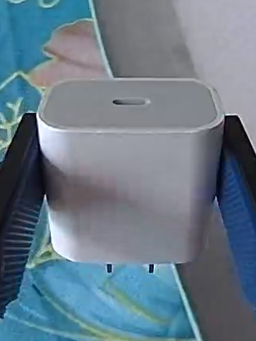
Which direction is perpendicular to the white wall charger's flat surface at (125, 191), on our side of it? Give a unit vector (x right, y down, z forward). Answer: [-0.04, 0.61, -0.79]
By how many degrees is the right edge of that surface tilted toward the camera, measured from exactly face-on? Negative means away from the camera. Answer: 3
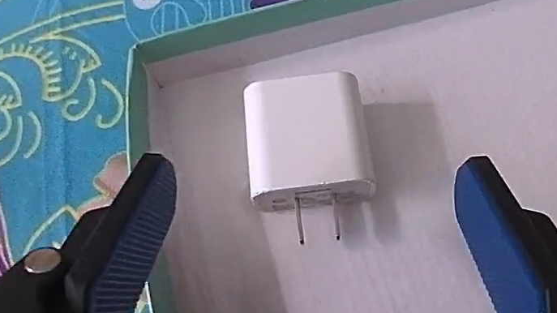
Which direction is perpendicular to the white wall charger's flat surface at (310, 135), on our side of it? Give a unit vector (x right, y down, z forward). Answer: [-0.09, -0.35, -0.93]
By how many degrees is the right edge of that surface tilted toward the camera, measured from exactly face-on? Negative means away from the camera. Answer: 2
